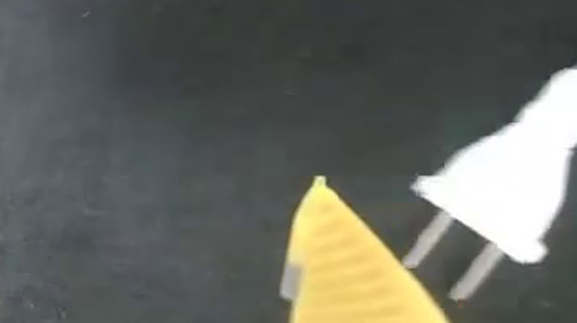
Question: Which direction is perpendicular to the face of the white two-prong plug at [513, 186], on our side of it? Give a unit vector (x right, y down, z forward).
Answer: [0.28, 0.40, -0.87]

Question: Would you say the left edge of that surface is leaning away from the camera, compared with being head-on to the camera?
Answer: no

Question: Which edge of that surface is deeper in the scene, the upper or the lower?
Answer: lower

